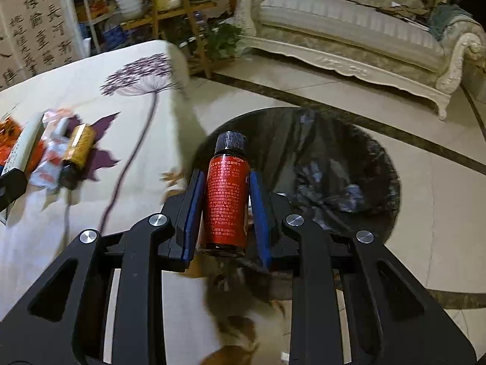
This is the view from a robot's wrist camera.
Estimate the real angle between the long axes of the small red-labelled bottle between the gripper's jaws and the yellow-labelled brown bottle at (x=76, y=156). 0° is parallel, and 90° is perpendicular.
9 degrees.
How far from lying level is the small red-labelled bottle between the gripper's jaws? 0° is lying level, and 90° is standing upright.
7 degrees.
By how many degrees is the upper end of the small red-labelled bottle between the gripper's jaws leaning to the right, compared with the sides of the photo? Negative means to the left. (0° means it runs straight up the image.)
3
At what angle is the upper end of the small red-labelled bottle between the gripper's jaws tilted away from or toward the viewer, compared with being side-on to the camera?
25 degrees away.
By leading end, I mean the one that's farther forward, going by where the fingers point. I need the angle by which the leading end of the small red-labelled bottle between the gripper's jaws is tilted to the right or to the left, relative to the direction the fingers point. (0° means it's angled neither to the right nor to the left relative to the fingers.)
4 degrees right.
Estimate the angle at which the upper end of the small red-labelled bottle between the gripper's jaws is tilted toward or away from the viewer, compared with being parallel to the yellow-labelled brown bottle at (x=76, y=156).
2 degrees toward.
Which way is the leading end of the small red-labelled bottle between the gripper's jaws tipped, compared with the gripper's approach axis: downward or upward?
Up.
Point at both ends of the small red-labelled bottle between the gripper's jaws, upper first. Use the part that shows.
(x=231, y=131) and (x=223, y=257)
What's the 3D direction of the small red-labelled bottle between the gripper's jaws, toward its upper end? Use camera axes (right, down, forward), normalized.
(0.02, -0.90, 0.45)
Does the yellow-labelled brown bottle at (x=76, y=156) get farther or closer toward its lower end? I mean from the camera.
Closer.
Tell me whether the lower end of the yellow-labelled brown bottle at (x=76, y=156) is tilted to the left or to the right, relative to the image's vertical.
Left.
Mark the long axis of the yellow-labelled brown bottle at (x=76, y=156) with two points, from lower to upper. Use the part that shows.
(x=66, y=188) and (x=87, y=124)
